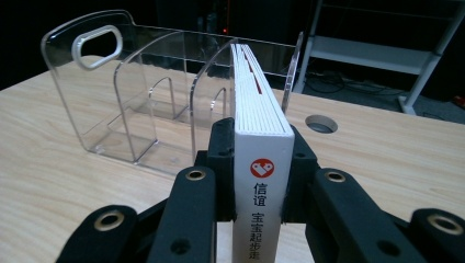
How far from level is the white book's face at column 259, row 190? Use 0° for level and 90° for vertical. 77 degrees
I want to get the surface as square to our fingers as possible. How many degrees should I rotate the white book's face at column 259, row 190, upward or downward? Turn it 8 degrees up
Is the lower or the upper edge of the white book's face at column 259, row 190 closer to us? Upper
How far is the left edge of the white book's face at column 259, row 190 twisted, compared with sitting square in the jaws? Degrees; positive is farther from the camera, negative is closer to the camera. 0
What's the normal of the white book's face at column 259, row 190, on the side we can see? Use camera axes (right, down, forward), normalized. [0.01, 0.44, -0.90]
